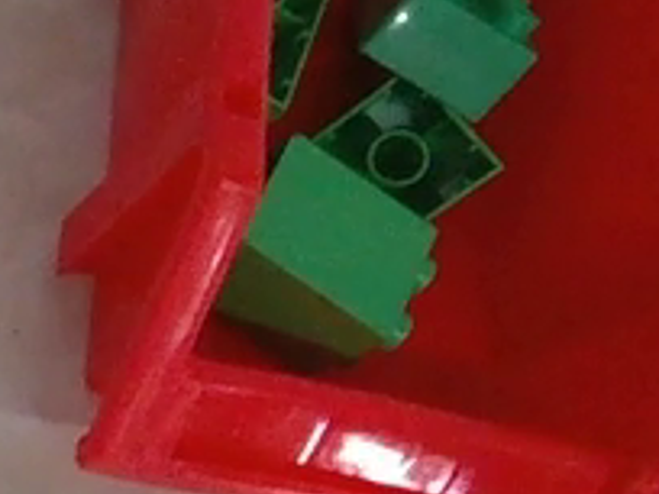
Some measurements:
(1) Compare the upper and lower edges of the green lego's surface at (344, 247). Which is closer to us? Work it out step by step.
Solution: Normal (right, down, forward): (0.54, -0.33, -0.77)
Result: lower
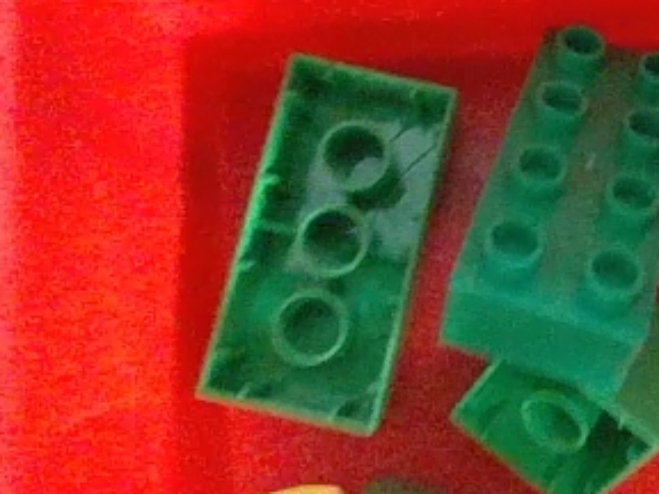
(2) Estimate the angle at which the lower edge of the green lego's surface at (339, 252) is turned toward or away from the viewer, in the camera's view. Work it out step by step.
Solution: Normal (right, down, forward): (-0.18, -0.10, -0.98)
Result: toward by 5°
